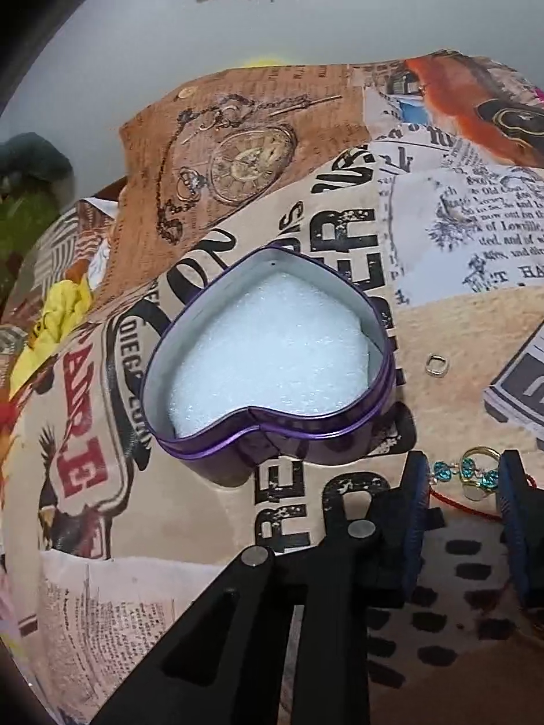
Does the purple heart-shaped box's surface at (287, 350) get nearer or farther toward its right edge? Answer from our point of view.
Nearer
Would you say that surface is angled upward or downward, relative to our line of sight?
Upward
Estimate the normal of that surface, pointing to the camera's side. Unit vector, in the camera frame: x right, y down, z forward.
[-0.37, -0.59, -0.72]
